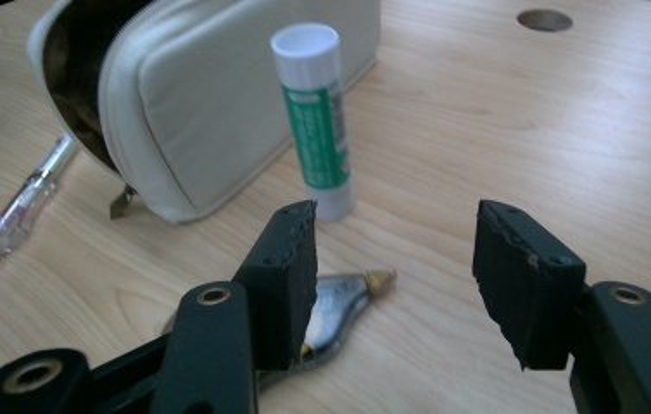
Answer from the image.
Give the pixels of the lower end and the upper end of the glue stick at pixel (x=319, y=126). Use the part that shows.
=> (x=336, y=220) and (x=301, y=23)
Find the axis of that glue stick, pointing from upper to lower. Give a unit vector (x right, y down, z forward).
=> (0.13, 0.66, 0.74)
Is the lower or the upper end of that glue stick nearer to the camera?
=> The upper end.
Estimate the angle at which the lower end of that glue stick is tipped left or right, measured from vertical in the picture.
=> 10° right.
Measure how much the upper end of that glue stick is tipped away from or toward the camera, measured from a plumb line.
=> 1° away from the camera.
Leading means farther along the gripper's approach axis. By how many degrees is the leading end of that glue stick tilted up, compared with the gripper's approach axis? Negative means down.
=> -59
